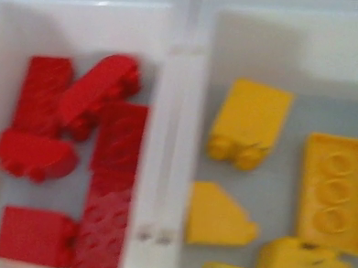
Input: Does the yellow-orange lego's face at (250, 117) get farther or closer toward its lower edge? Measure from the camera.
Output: closer
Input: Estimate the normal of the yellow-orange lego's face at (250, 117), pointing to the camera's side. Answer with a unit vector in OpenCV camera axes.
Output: (0.06, -0.35, -0.93)
